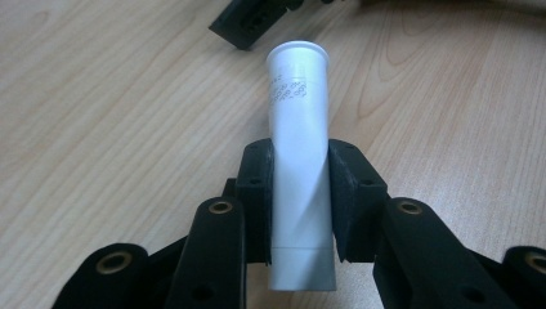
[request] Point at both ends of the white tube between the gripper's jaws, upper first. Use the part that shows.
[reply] (296, 41) and (302, 290)
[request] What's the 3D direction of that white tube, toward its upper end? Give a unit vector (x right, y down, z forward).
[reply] x=0.00, y=-0.95, z=0.31
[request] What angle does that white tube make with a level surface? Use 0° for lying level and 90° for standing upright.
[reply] 9 degrees
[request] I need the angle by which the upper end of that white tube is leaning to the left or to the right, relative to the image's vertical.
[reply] Left by 1 degree
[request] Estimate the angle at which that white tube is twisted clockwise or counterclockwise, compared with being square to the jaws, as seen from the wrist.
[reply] 0 degrees
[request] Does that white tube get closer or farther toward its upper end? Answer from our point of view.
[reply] Farther
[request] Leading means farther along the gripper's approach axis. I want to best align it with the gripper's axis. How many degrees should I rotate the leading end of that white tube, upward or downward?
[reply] Turn it down by 54 degrees
